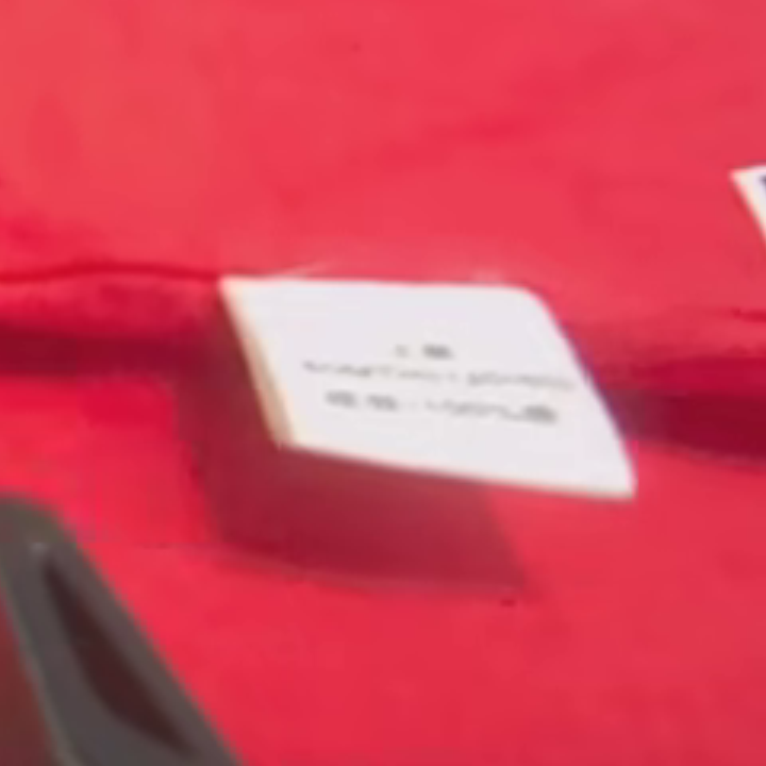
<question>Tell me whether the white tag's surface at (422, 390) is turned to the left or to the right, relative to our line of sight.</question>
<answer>right</answer>
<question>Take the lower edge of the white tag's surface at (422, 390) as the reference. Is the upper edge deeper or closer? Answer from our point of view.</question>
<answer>deeper</answer>
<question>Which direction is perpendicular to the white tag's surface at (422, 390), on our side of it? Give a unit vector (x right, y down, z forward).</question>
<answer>(0.23, -0.80, -0.56)</answer>
